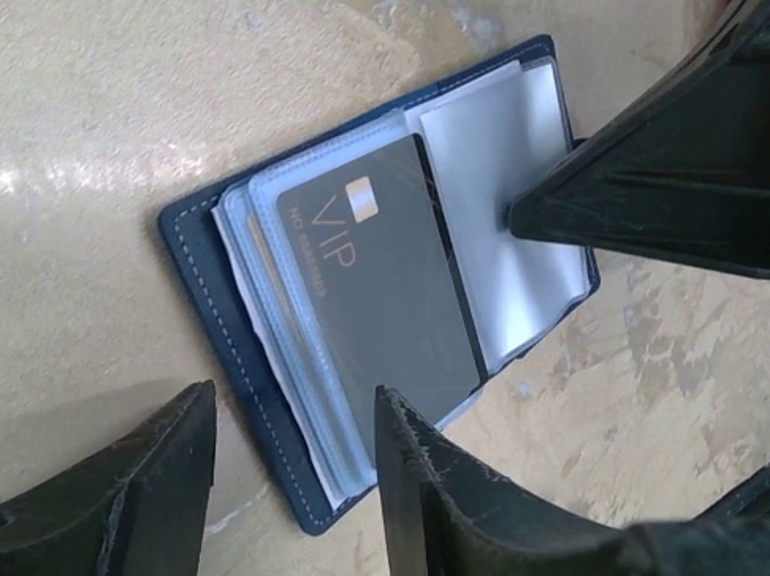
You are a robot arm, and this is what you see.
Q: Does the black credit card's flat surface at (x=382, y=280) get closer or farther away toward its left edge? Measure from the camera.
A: closer
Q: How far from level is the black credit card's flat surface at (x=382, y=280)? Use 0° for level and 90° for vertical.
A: 2°
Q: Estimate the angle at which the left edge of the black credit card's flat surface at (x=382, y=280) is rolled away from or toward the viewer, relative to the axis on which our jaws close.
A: 34° toward the viewer
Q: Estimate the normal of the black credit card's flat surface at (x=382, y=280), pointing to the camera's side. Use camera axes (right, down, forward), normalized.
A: (0.65, 0.05, -0.76)
